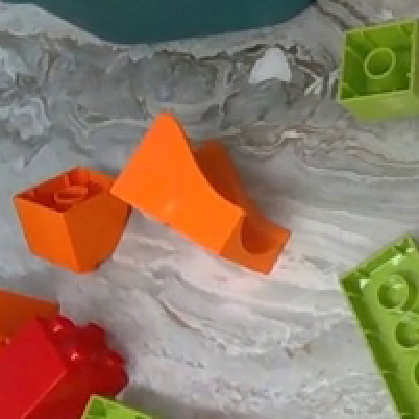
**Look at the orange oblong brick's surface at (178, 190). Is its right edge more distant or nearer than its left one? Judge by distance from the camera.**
Nearer.

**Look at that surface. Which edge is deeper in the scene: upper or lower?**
The upper edge.

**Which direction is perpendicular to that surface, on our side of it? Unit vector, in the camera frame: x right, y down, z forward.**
x=-0.61, y=-0.30, z=-0.73

